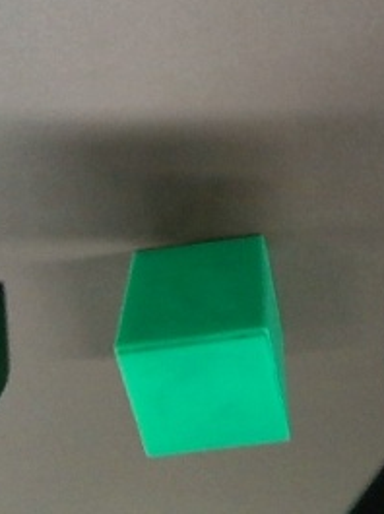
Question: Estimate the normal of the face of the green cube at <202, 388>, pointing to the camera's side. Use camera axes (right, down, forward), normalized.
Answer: (-0.07, 0.59, -0.80)

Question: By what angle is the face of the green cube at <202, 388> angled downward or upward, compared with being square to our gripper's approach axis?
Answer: downward by 16°

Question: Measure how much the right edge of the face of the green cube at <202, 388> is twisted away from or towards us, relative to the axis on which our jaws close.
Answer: towards us by 1°

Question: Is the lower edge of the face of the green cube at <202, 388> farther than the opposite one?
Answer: yes

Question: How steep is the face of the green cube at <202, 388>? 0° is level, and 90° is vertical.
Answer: 1°

